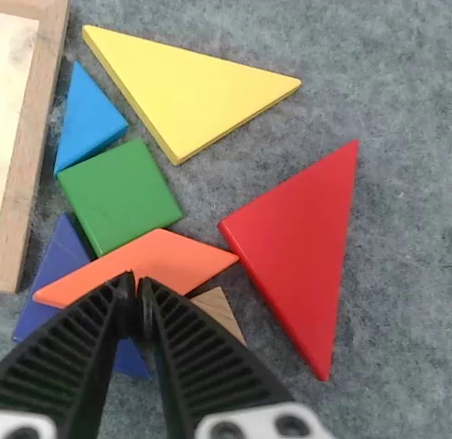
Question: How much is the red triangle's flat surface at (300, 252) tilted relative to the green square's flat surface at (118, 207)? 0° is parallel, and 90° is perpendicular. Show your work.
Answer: Normal (right, down, forward): x=0.30, y=-0.24, z=-0.92
Other normal: x=0.31, y=-0.18, z=-0.94
Result: 4°.

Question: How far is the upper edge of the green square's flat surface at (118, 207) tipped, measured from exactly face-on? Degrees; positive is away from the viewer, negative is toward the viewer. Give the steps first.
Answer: Normal (right, down, forward): x=0.31, y=-0.18, z=-0.94
Result: 12

